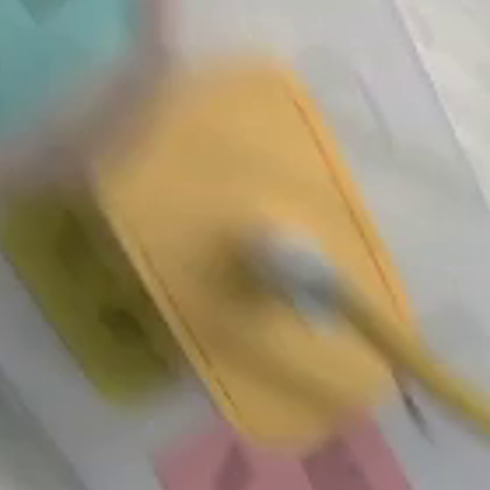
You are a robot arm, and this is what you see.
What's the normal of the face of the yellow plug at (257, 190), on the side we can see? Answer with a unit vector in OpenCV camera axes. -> (0.25, 0.09, -0.96)
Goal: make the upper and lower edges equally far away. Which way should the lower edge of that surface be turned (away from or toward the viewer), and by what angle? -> Turn it toward the viewer by 4°
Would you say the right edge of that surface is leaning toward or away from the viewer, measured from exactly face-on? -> Away
